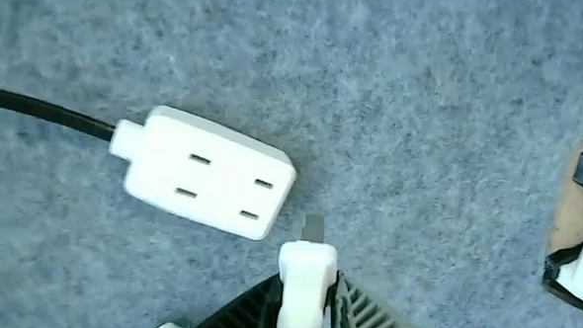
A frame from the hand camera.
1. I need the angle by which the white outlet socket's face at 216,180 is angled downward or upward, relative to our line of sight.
18° downward
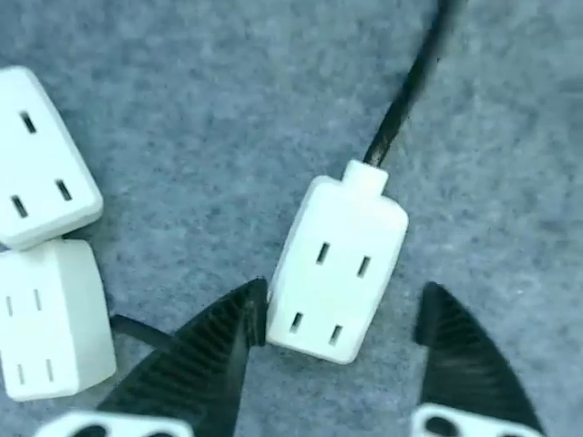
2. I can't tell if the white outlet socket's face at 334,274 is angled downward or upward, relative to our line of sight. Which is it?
downward
